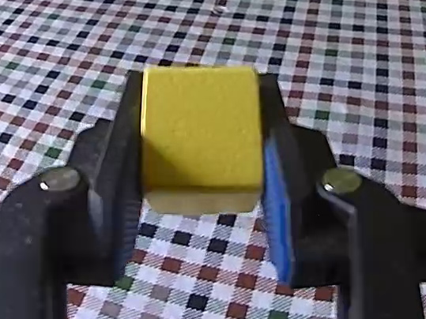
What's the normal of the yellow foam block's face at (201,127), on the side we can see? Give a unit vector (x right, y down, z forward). x=-0.01, y=-0.18, z=-0.98
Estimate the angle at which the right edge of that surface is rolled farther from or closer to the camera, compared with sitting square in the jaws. 3 degrees closer
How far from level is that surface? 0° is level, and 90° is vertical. 27 degrees
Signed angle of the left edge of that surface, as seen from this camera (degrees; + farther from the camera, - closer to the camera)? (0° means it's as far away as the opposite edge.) 2
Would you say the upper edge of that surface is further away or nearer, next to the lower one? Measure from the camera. further away
